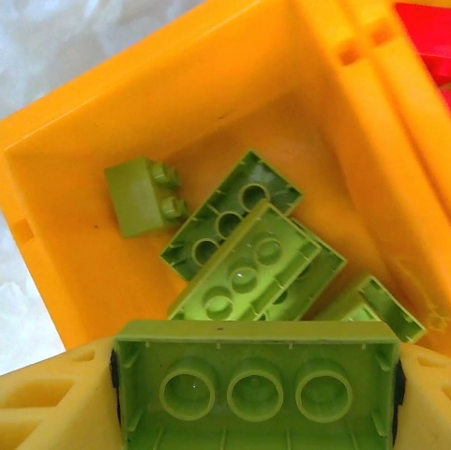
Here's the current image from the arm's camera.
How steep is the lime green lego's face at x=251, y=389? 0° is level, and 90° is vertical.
8°
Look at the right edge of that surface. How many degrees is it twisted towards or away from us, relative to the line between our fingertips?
Towards us by 2°
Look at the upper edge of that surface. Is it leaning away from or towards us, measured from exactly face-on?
Towards us
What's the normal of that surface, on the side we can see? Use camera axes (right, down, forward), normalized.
[-0.11, 0.08, -0.99]
